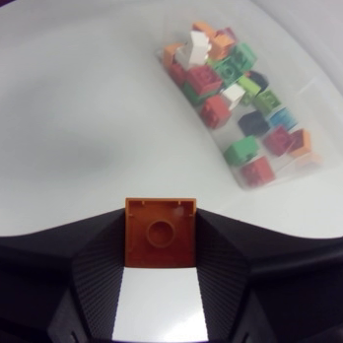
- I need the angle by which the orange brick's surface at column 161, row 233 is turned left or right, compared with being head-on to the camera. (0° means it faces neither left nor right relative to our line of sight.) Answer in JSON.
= {"direction": "left", "degrees": 3}
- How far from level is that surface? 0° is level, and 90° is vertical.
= 15 deg
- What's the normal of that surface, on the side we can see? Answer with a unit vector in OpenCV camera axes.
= (-0.01, -0.14, -0.99)
